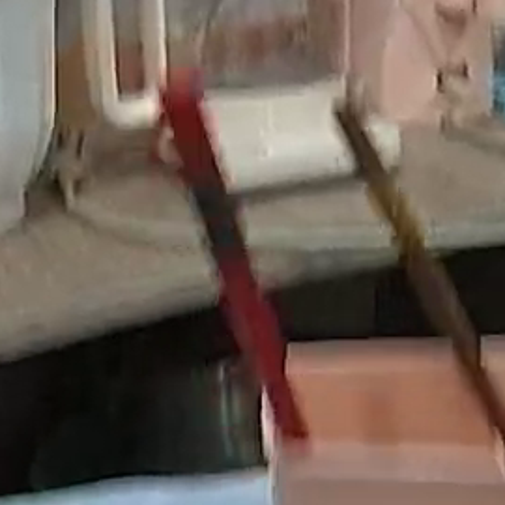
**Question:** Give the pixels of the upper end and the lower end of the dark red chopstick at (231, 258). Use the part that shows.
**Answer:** (172, 73) and (294, 443)

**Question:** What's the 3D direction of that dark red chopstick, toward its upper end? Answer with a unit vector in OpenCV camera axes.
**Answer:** (-0.26, -0.79, -0.56)

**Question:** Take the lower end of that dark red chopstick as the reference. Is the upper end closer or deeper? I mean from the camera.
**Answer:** Closer

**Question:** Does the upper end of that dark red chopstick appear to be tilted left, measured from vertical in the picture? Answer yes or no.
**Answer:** Yes

